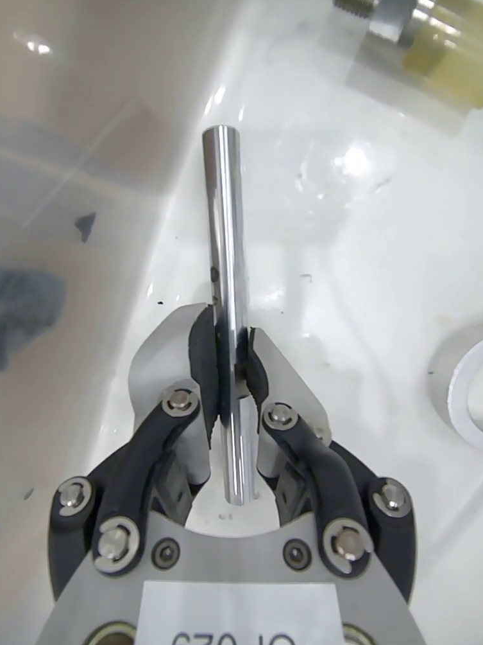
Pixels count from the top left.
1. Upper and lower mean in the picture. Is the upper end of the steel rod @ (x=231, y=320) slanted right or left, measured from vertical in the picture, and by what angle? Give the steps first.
Ends: upper (x=220, y=125); lower (x=241, y=504)
Result: 3° left
